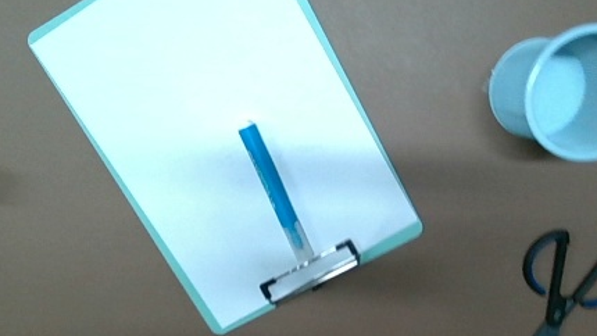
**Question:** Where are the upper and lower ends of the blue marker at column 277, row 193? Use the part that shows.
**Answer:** column 246, row 124 and column 307, row 261

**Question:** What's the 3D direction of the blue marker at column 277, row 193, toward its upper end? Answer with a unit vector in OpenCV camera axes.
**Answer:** x=-0.39, y=-0.91, z=-0.18

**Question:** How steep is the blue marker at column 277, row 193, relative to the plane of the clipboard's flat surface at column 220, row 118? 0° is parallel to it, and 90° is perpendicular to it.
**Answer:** 4°

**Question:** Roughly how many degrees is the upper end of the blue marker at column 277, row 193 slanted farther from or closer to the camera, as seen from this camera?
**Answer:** closer by 12°

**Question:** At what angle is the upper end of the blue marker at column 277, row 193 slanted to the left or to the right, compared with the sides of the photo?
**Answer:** left by 24°

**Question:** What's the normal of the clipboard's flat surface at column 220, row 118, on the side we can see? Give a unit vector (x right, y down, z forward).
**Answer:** x=-0.07, y=0.14, z=-0.99

